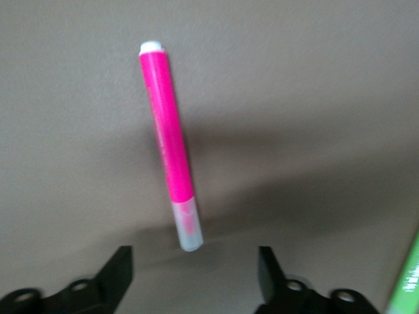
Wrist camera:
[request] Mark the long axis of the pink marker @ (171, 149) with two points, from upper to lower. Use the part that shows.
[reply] (149, 41) and (193, 250)
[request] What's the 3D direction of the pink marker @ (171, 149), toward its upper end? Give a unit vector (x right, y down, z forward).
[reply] (-0.17, -0.96, -0.23)
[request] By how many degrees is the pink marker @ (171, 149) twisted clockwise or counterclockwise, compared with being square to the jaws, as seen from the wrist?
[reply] 9 degrees counterclockwise
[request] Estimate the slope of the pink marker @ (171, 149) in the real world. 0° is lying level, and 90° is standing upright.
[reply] 1 degree
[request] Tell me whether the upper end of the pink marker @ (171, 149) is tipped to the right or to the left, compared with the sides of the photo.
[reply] to the left
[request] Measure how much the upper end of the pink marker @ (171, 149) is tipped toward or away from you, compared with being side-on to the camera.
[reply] 12 degrees toward me
